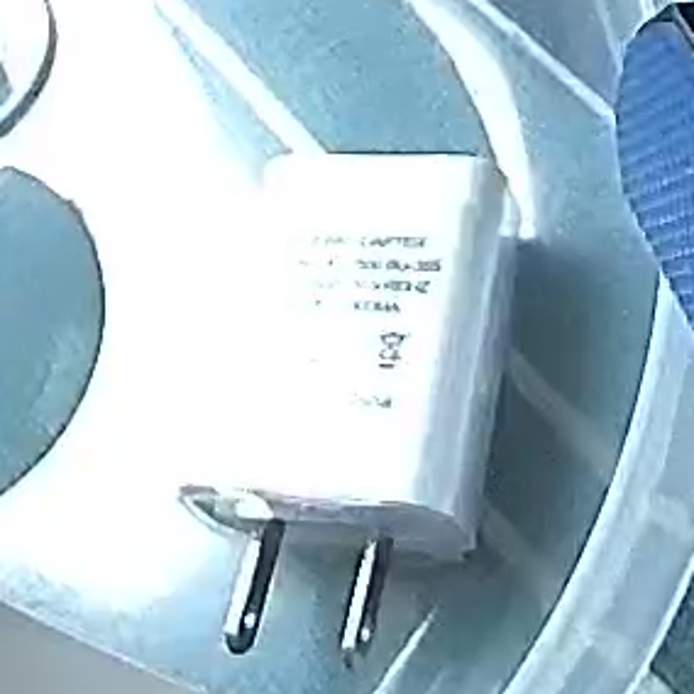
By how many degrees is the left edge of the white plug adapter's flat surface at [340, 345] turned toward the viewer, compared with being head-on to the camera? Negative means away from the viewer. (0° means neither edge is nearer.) -16
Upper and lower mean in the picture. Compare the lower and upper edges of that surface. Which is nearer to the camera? The lower edge.
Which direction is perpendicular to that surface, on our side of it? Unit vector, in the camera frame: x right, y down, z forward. [-0.25, -0.38, -0.89]
